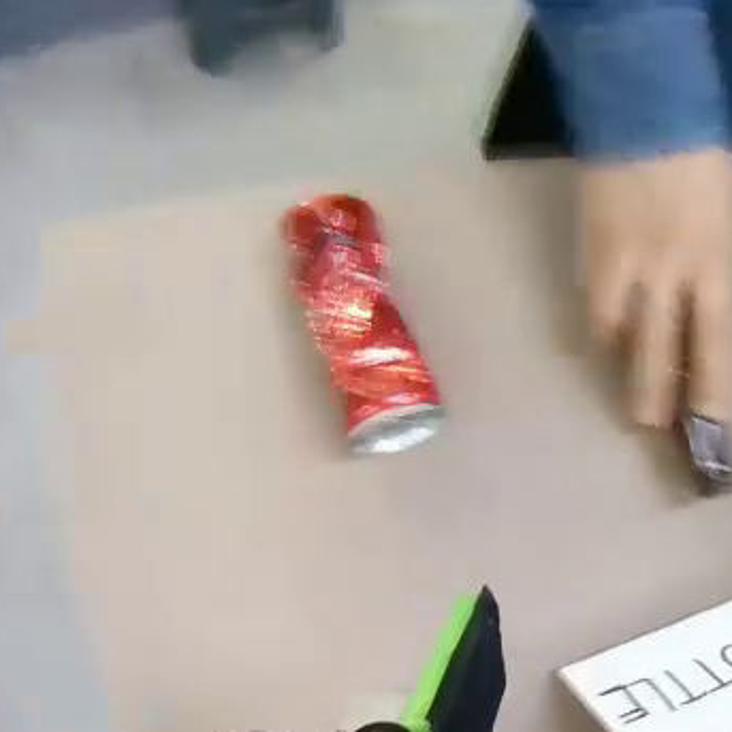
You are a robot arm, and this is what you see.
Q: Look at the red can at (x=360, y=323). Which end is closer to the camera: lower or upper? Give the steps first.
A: Ends: upper (x=317, y=197); lower (x=408, y=447)
Axis, lower to upper (right, down, forward): x=-0.34, y=-0.88, z=0.34
Result: lower
